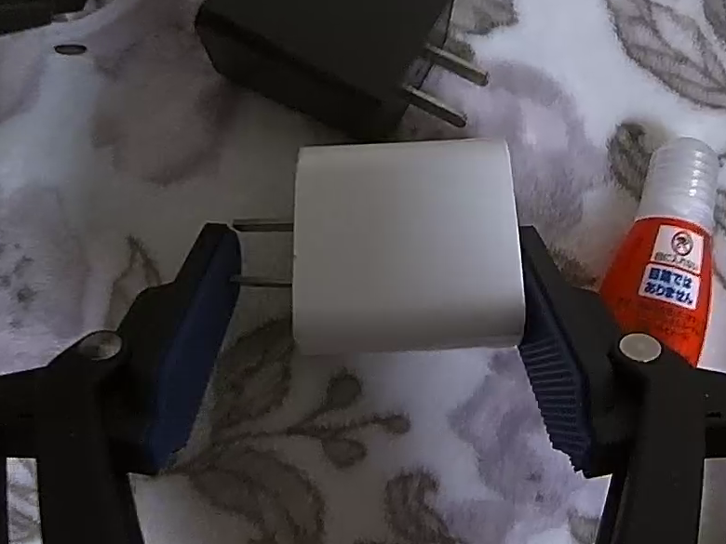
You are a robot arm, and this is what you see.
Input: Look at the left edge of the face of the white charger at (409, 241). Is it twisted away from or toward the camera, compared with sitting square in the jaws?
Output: Away from the camera.
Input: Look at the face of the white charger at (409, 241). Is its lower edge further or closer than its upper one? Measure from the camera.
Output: Closer.
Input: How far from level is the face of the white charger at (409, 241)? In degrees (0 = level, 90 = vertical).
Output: 6 degrees.
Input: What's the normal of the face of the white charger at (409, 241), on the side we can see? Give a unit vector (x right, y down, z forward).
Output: [-0.17, -0.17, -0.97]
